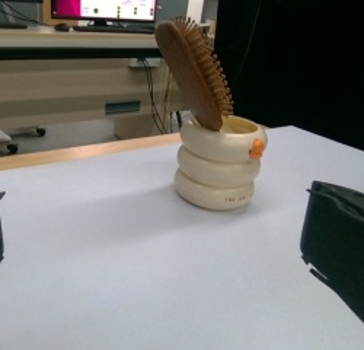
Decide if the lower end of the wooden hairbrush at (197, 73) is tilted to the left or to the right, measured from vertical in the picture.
right

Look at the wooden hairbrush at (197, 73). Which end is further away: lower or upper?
the lower end

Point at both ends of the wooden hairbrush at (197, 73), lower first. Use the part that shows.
(224, 127) and (168, 17)

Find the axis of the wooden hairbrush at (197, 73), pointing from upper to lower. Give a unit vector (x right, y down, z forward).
[0.46, 0.78, 0.42]

